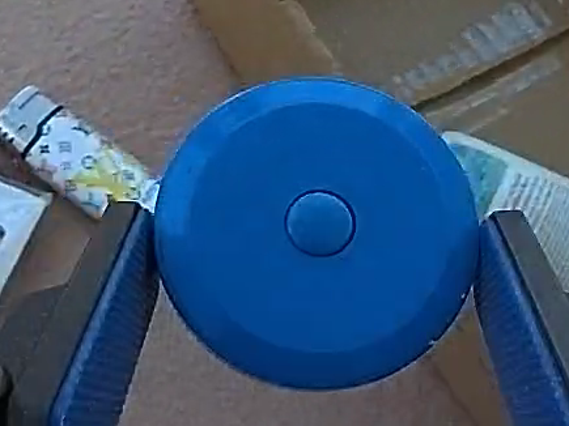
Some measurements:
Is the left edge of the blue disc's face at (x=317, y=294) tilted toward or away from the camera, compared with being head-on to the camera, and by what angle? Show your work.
Normal (right, down, forward): (0.00, -0.13, -0.99)
Result: 3° toward.

